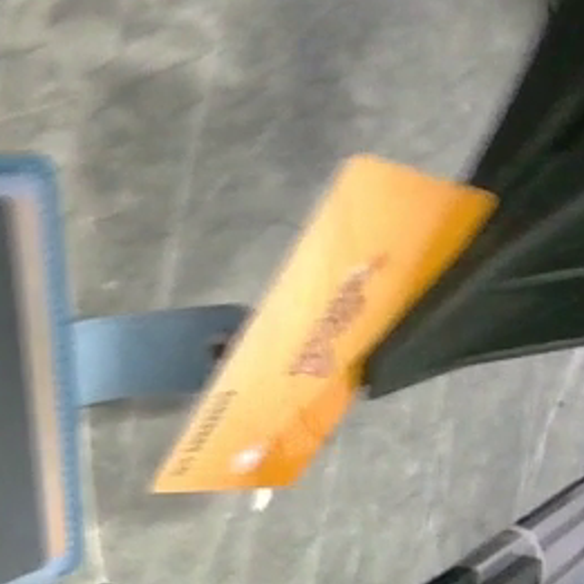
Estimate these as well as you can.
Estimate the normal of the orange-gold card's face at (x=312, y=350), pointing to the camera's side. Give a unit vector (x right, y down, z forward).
[0.61, 0.49, -0.62]

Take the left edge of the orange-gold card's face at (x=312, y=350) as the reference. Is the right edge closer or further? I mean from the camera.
further

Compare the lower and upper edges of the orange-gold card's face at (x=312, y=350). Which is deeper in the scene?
lower

